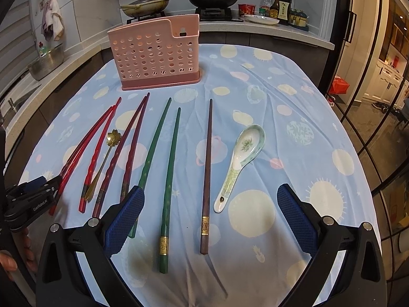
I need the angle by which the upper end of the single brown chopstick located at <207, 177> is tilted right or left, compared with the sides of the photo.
3° right
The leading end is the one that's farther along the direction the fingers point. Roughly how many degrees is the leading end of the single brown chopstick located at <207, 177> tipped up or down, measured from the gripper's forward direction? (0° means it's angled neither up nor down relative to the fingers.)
35° up
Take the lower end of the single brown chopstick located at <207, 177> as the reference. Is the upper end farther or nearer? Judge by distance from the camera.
farther
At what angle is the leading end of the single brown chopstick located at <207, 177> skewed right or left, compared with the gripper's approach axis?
2° right
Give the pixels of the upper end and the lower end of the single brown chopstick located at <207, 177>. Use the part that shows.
<211, 99> and <203, 255>
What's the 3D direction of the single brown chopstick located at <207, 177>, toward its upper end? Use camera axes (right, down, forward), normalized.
x=0.06, y=-0.80, z=0.59
